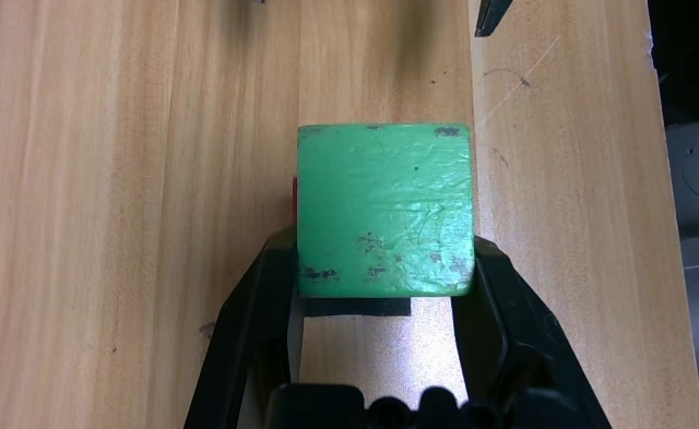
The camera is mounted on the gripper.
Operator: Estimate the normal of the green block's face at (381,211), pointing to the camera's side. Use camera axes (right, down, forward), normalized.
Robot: x=-0.01, y=-0.08, z=-1.00
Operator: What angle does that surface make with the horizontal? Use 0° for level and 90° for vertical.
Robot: 8 degrees
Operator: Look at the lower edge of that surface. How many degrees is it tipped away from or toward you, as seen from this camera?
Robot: 5 degrees toward
